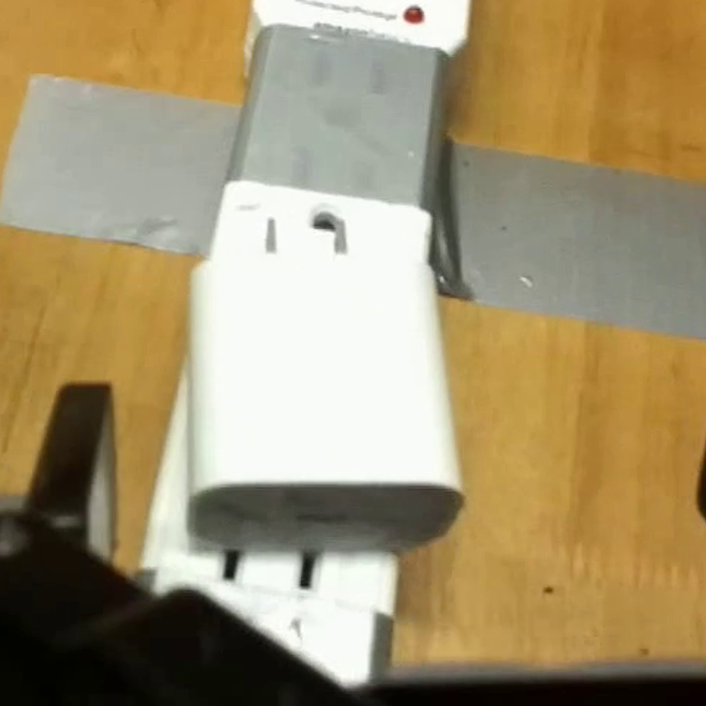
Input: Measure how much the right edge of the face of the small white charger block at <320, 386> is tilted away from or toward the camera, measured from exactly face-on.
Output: 7° away
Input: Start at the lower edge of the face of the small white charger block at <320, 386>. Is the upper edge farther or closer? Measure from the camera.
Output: Farther
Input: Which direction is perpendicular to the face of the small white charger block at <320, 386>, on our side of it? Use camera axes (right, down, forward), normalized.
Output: [0.13, -0.56, -0.82]
